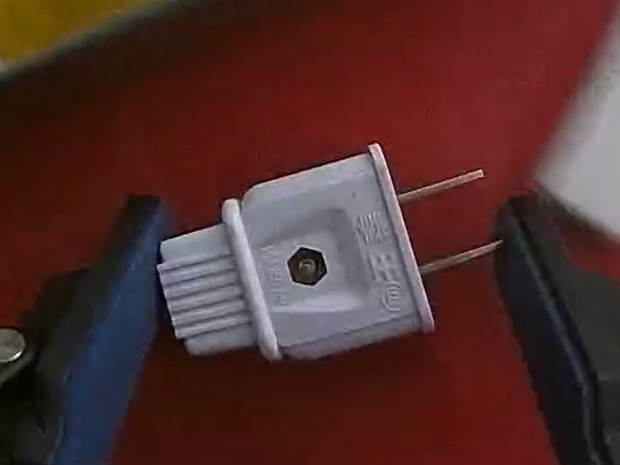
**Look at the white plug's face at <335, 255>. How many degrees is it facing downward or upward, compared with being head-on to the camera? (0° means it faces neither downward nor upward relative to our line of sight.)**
4° downward

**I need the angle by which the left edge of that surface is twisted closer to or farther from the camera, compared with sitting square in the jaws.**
3° closer to the camera

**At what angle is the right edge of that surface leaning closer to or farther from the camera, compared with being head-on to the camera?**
4° farther from the camera

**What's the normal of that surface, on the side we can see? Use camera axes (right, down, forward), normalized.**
(0.03, 0.04, -1.00)

